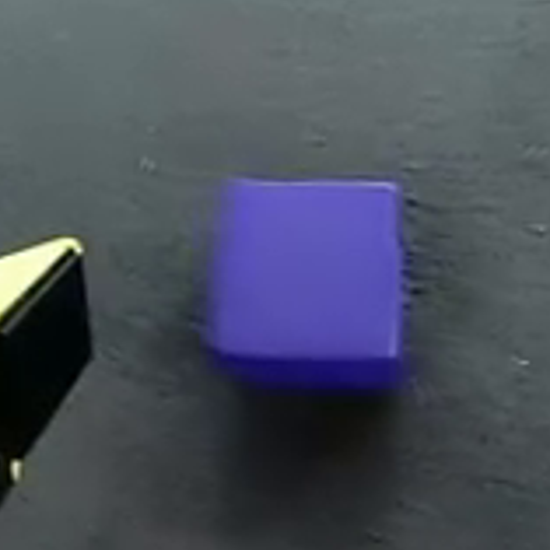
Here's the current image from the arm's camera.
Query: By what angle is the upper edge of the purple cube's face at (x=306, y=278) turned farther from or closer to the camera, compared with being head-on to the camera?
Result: 15° farther from the camera
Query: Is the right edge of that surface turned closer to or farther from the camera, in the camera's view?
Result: closer to the camera
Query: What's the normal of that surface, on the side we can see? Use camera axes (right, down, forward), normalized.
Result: (-0.18, -0.26, -0.95)
